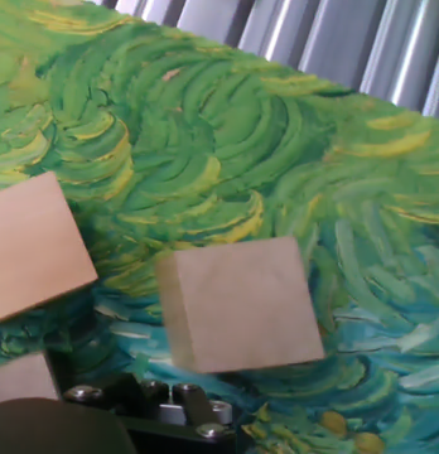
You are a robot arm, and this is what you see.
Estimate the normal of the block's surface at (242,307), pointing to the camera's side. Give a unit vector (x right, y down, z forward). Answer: [0.27, -0.18, -0.95]
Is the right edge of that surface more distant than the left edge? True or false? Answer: true
